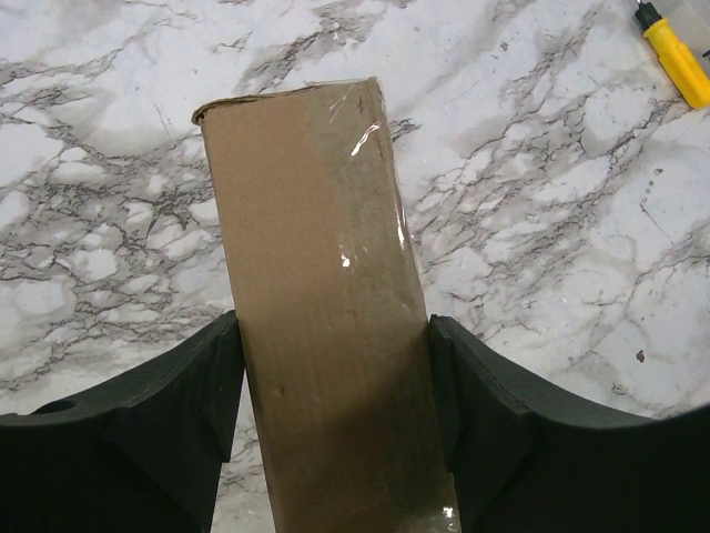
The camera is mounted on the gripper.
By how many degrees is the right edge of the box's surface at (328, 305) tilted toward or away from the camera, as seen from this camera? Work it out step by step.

Normal (right, down, forward): x=0.07, y=-0.11, z=-0.99
Result: 0°

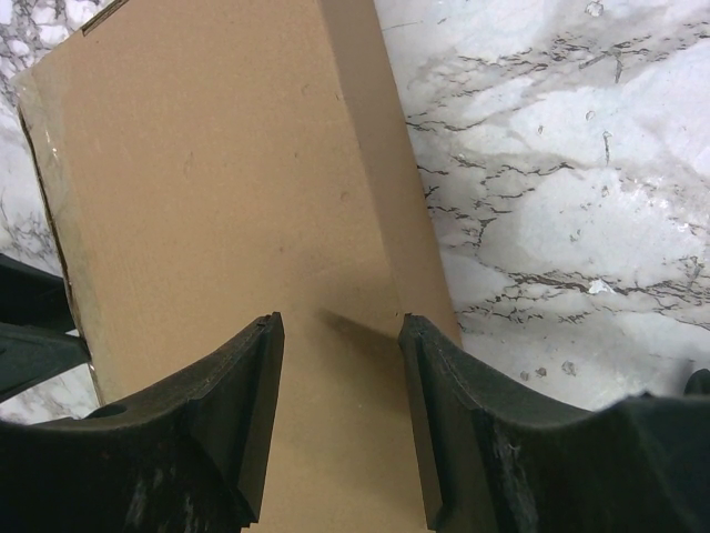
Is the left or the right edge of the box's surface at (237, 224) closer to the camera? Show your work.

Normal (right, down, forward): x=-0.42, y=0.13, z=-0.90
Result: right

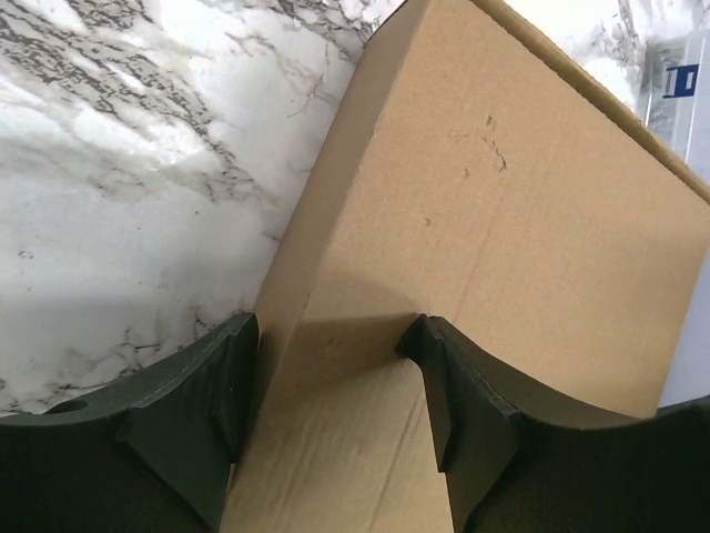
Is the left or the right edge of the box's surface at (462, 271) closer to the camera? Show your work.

Normal (right, down, forward): x=0.40, y=0.09, z=-0.91
Result: left

